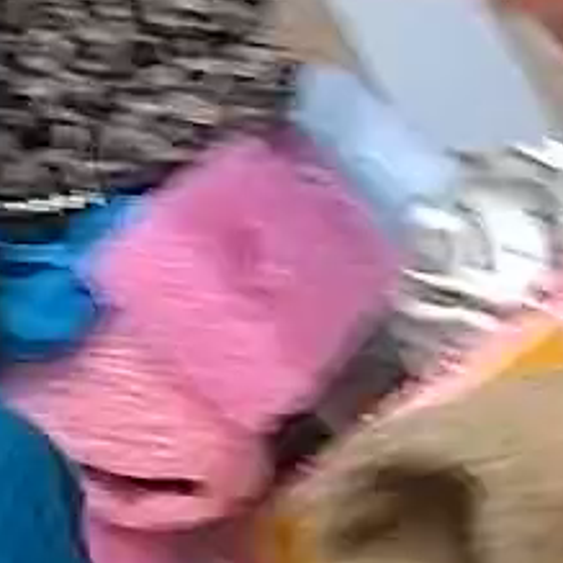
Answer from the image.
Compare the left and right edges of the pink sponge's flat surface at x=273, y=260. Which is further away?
The right edge
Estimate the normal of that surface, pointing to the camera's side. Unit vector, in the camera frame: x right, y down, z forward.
[0.66, -0.50, -0.56]
